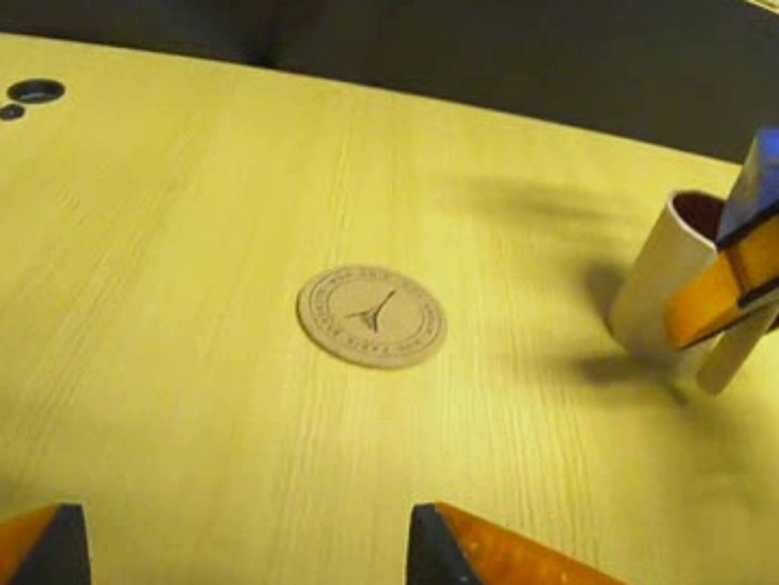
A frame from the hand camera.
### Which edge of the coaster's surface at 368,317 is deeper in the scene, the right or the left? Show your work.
Normal (right, down, forward): (0.24, -0.71, -0.66)
Result: right

